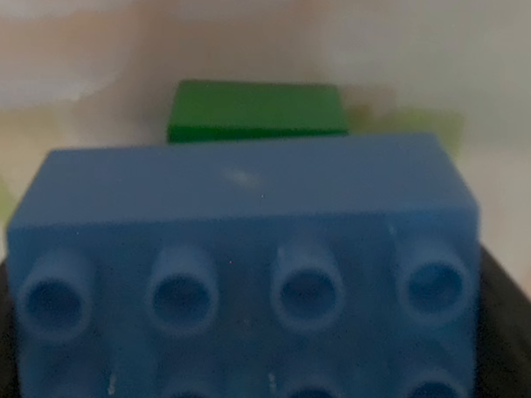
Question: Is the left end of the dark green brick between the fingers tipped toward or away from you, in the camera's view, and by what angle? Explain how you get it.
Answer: Ends: left (167, 110); right (347, 112)
Axis, right to left (right, down, forward): x=-1.00, y=0.00, z=-0.06
Result: Toward by 3 degrees.

